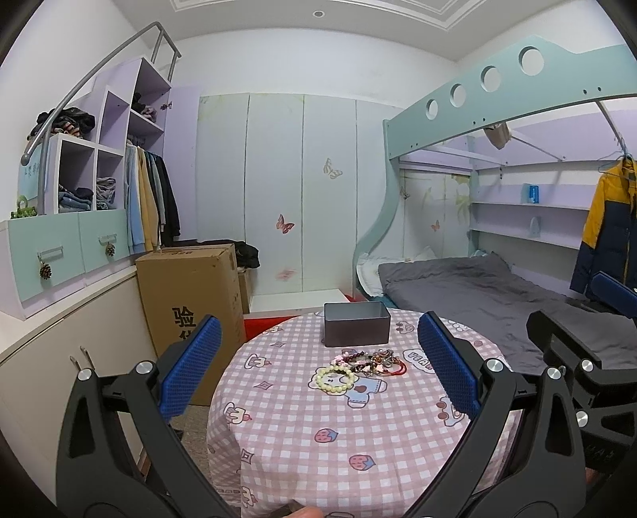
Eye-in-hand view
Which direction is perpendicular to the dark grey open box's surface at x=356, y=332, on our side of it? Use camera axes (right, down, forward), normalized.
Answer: [-0.01, 0.20, -0.98]
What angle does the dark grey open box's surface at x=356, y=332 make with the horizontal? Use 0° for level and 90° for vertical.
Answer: 90°.
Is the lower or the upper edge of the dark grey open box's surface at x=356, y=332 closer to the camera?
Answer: Upper.
